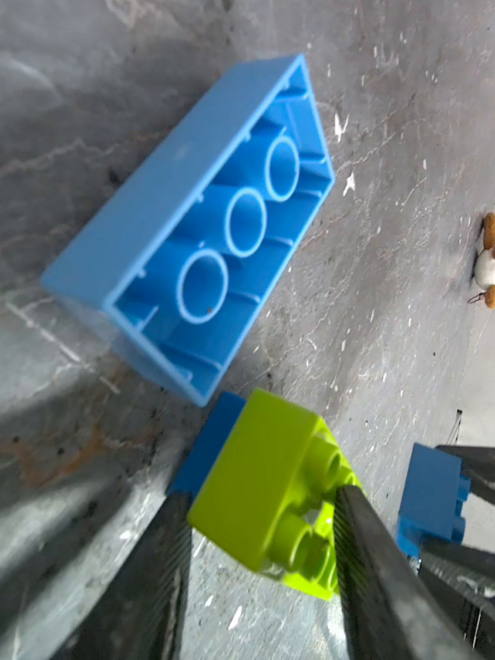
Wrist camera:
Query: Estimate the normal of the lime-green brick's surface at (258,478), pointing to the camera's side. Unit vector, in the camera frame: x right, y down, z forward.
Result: (-0.25, -0.53, -0.81)
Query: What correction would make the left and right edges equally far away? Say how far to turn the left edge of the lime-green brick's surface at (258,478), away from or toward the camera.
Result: turn it toward the camera by 14 deg
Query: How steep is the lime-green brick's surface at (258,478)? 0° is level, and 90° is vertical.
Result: 82 deg
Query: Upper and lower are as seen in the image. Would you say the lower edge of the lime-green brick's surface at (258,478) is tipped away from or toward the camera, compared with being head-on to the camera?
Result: toward
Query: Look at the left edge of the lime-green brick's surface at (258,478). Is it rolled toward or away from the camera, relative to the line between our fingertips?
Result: away
